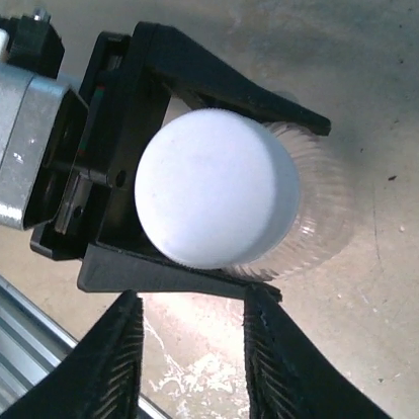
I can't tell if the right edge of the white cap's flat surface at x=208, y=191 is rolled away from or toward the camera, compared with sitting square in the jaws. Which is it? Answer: Toward the camera.
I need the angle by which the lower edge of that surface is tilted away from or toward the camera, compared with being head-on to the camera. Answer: 4° toward the camera.
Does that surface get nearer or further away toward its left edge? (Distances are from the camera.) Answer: Further away.
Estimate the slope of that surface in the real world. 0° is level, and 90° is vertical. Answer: 5°.
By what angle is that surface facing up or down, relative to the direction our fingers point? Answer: 35° up.
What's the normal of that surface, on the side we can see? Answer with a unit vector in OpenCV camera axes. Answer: x=-0.29, y=-0.03, z=-0.96
